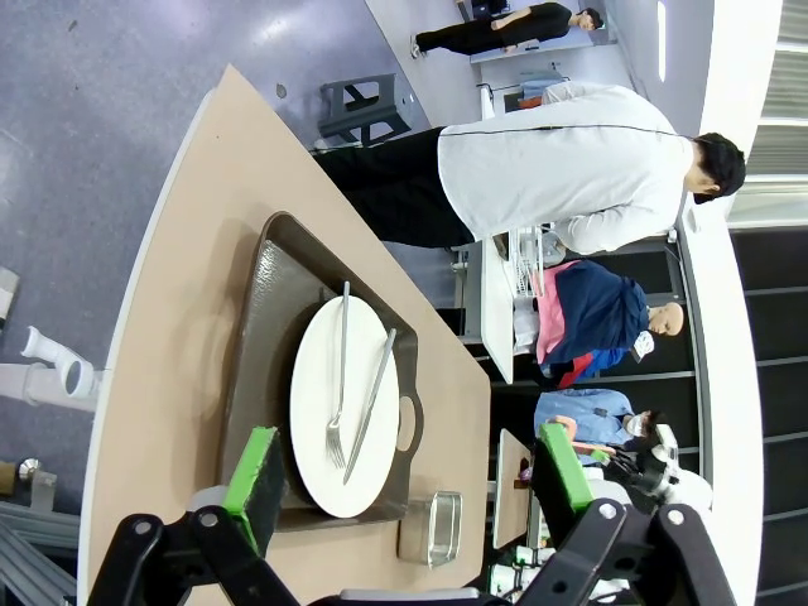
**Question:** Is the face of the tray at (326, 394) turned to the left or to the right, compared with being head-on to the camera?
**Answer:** Right

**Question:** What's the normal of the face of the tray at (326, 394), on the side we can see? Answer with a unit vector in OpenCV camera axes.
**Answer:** [0.90, -0.11, -0.43]

